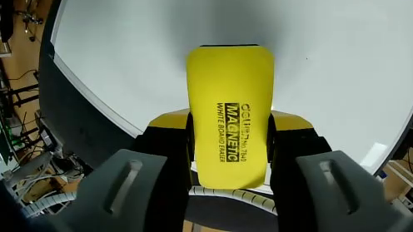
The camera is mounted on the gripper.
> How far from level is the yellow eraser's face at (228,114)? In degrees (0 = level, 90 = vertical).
4 deg.
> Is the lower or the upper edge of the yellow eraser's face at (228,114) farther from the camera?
Lower.
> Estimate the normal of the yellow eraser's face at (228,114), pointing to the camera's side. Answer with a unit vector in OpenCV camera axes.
x=-0.11, y=0.38, z=-0.92
